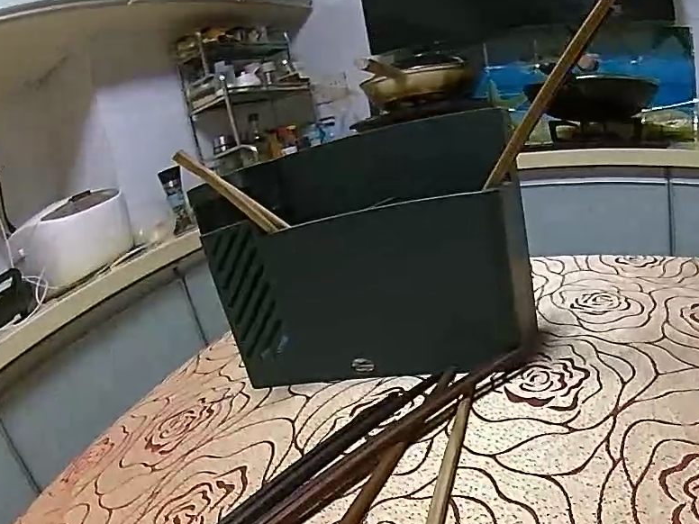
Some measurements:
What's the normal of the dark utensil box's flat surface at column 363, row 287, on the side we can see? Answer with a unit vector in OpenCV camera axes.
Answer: (-0.44, 0.30, -0.85)
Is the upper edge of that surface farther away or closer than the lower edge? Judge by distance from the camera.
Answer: closer
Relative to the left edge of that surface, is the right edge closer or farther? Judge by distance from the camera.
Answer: closer
